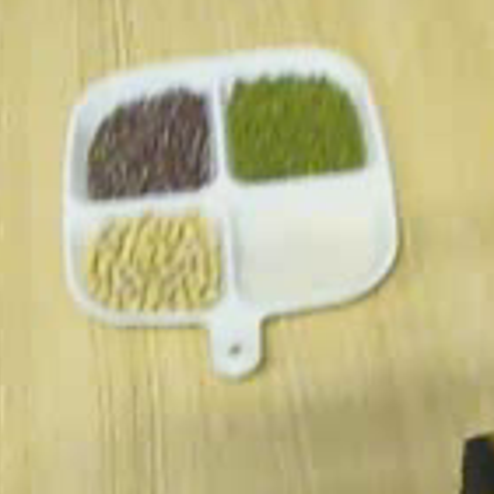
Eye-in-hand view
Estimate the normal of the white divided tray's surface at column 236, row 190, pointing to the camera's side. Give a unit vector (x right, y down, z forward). [-0.12, -0.48, -0.87]
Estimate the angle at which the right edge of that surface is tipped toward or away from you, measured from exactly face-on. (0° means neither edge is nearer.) 9 degrees toward.
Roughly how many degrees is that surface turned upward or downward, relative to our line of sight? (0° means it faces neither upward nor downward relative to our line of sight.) 32 degrees up.
